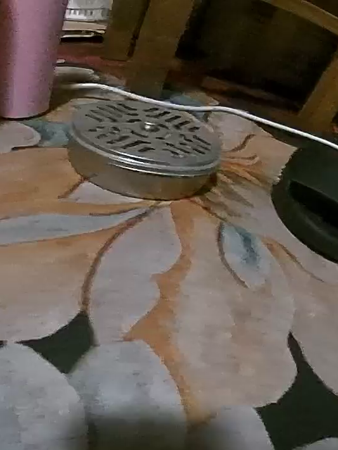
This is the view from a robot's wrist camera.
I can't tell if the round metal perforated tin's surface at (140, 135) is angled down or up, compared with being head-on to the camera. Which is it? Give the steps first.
Normal (right, down, forward): x=0.28, y=-0.74, z=-0.61
Result: up
